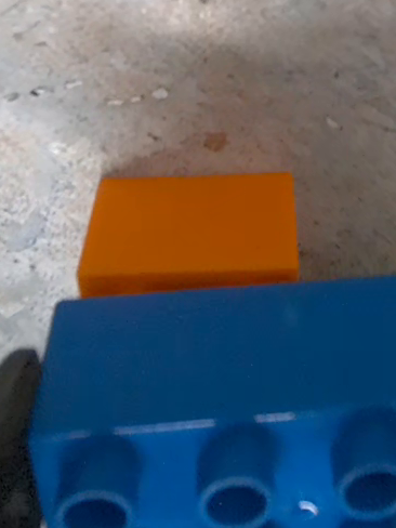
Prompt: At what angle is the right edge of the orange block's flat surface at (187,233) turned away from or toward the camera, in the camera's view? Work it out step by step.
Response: Normal (right, down, forward): [-0.04, -0.74, -0.67]
Result: 4 degrees toward

